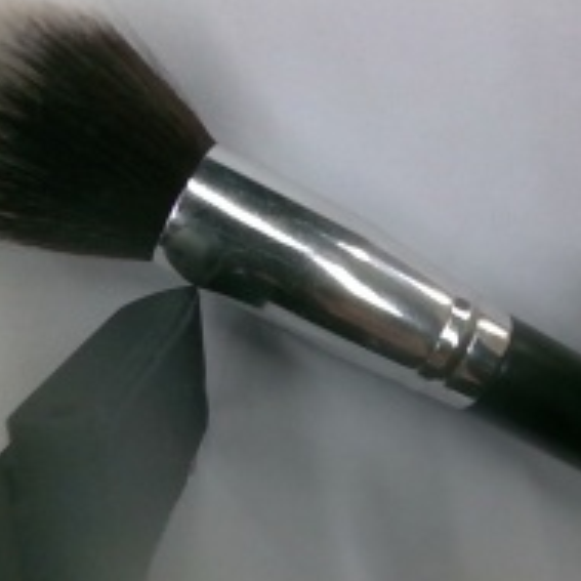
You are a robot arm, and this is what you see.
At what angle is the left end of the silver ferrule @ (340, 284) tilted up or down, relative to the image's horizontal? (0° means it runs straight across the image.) up by 30°
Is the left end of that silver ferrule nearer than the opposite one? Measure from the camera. yes
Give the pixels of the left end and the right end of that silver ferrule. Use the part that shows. (182, 193) and (494, 373)
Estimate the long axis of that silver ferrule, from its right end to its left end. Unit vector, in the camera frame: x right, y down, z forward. x=-0.87, y=-0.49, z=-0.08
